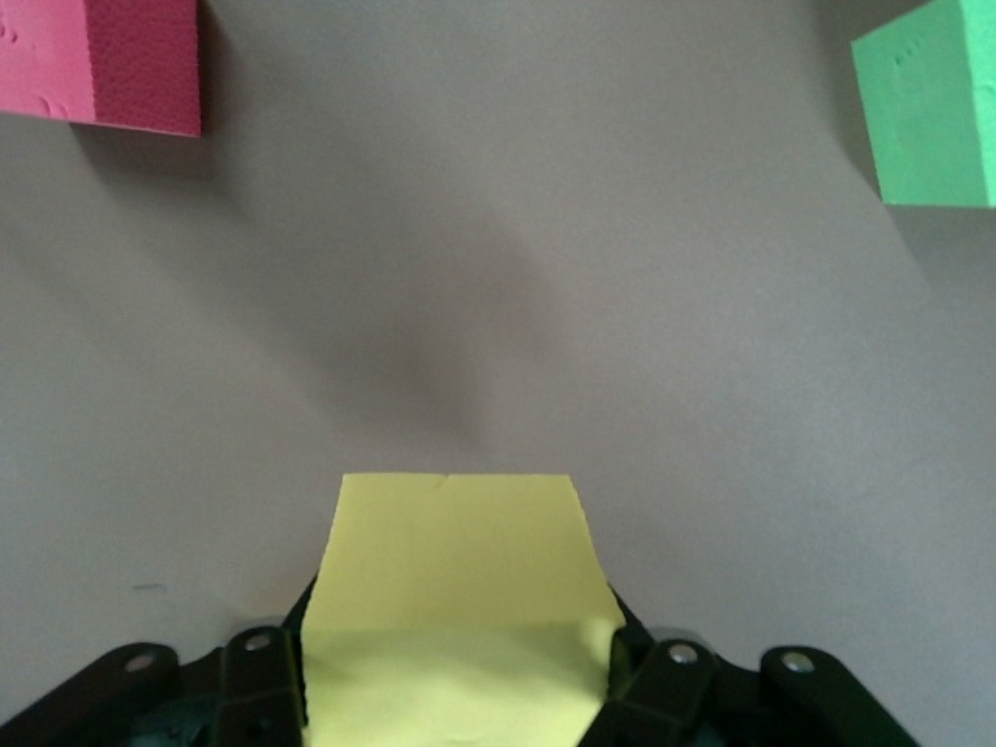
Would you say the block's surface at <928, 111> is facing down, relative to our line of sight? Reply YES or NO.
YES

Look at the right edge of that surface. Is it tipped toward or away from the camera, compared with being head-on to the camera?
toward

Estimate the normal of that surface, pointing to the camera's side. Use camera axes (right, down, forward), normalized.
(-0.93, 0.30, 0.18)

